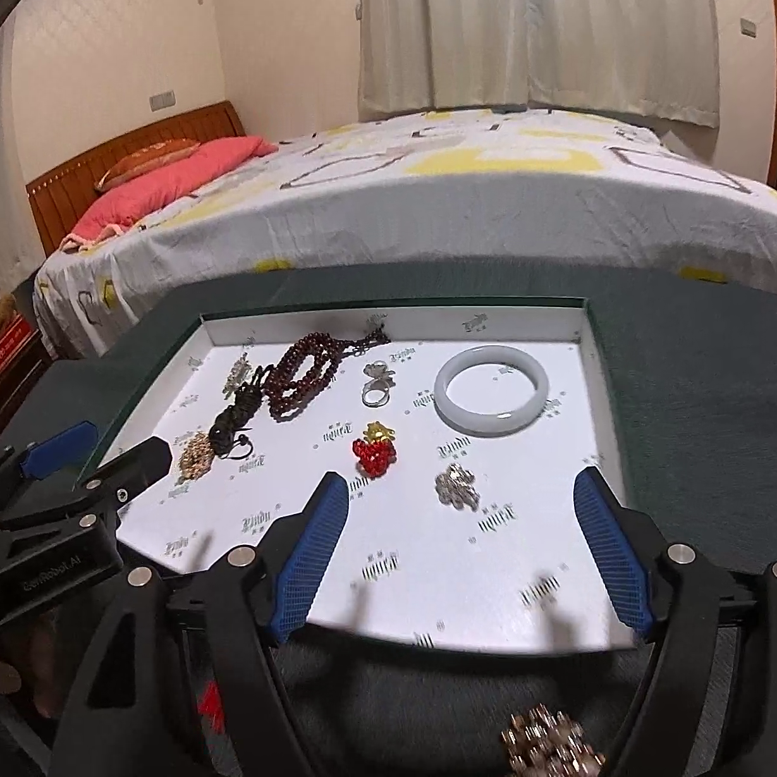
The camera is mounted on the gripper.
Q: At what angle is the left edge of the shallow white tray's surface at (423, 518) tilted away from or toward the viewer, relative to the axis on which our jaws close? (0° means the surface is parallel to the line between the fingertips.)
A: 5 degrees away from the viewer.
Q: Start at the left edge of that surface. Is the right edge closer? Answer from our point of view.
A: Yep.
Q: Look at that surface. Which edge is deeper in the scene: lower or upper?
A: The upper edge.
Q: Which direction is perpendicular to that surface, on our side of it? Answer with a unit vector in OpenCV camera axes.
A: x=-0.21, y=-0.71, z=-0.67
